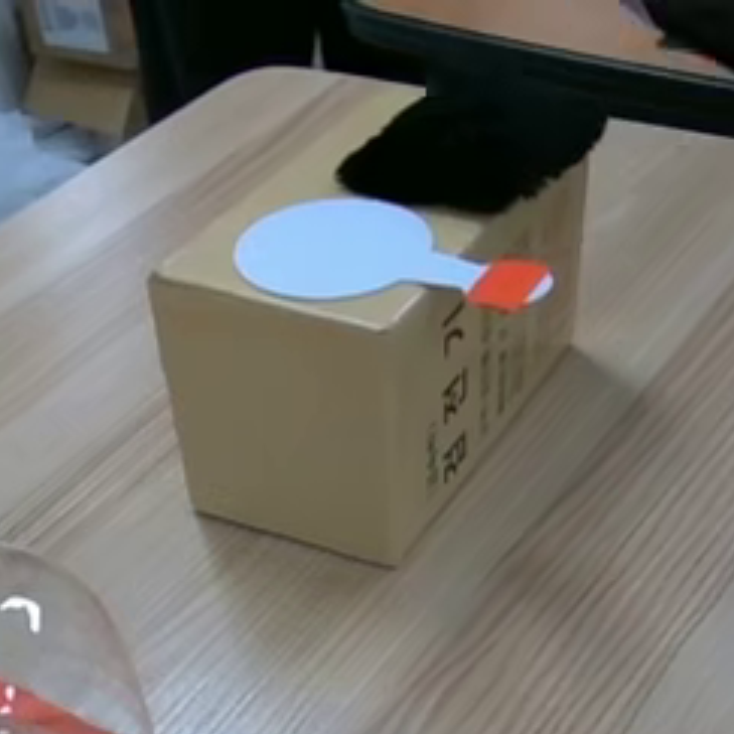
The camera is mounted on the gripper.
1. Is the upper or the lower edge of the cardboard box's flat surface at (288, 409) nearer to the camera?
upper
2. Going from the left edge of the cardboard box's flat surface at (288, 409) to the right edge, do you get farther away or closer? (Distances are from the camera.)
closer
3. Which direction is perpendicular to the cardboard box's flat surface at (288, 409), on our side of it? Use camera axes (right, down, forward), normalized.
(-0.45, 0.48, -0.75)
